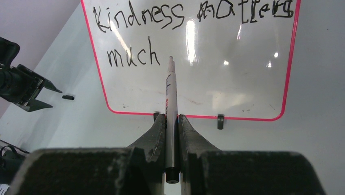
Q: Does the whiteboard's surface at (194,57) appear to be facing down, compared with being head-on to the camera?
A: yes
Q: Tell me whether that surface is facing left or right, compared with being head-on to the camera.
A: left
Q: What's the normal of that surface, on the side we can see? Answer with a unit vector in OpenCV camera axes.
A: x=-0.27, y=0.39, z=-0.88
